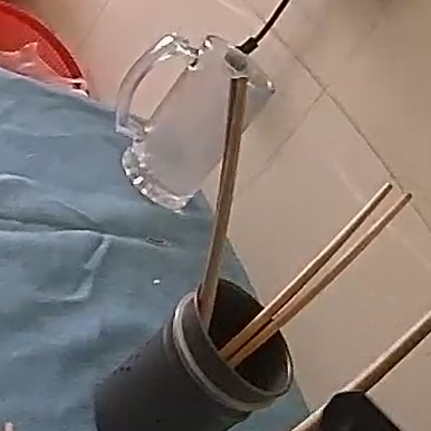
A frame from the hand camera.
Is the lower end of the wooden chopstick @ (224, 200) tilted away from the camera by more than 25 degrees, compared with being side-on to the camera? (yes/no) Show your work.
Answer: Ends: lower (199, 327); upper (240, 72)
Axis, upper to lower (right, down, forward): (-0.17, 0.95, 0.27)
Result: No.
